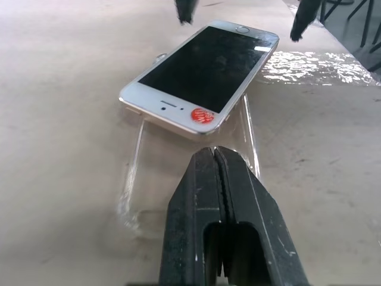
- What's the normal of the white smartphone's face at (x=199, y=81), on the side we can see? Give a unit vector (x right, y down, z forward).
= x=0.05, y=-0.65, z=-0.76
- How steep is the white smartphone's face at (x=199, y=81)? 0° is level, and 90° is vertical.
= 1 deg
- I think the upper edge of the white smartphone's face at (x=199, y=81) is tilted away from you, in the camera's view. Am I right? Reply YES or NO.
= YES
